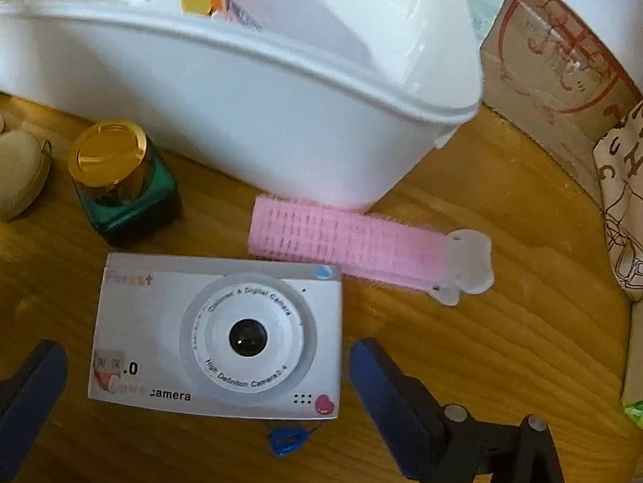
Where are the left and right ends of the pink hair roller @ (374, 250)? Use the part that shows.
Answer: (251, 222) and (493, 280)
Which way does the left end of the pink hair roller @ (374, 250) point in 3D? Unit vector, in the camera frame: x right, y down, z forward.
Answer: x=-0.97, y=-0.21, z=-0.15
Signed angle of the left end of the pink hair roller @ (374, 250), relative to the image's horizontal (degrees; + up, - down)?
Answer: 13
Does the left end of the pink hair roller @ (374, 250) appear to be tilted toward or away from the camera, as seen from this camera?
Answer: Toward the camera
